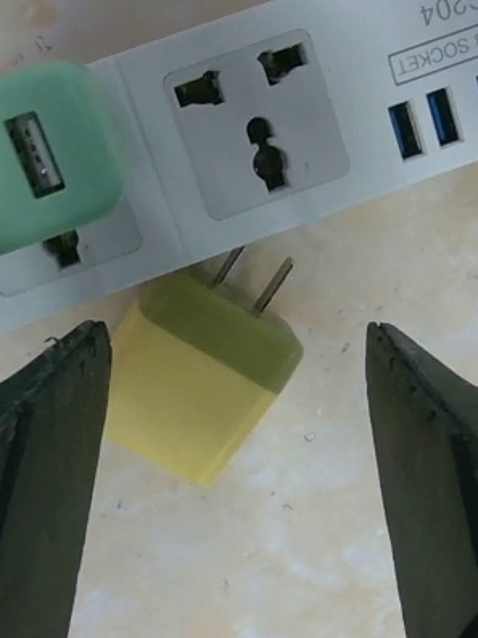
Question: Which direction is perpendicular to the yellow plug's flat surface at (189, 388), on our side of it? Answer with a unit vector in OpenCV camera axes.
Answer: (0.11, 0.28, -0.95)

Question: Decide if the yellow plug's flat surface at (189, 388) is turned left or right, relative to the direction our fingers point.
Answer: right

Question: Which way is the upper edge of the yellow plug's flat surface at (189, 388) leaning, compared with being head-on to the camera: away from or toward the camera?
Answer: toward the camera

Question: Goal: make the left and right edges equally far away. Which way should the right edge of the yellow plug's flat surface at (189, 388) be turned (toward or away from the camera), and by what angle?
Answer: turn it toward the camera by 3 degrees

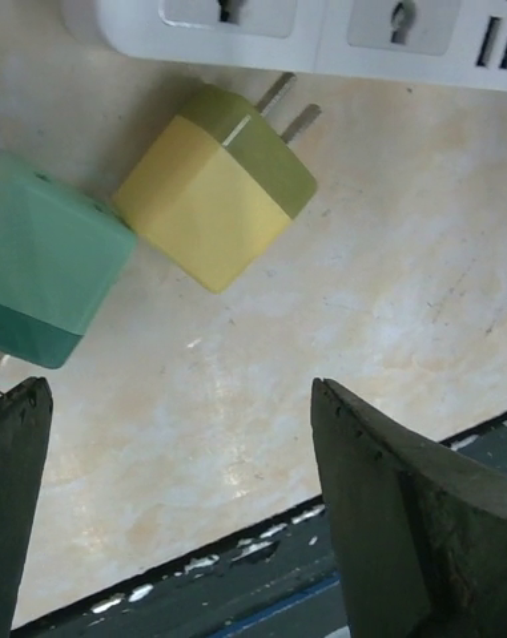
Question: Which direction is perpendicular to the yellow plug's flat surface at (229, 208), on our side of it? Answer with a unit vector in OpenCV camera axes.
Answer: (0.47, 0.48, -0.74)

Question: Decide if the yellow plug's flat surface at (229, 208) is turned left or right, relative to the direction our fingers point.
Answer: right

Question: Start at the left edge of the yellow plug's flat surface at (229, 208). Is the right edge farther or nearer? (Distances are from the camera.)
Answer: farther

